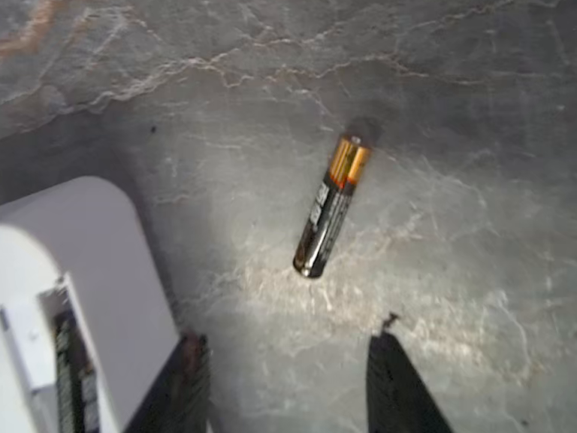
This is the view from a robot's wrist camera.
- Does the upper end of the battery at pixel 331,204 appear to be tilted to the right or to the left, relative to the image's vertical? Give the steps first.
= Ends: upper 357,135; lower 303,276
Result: right
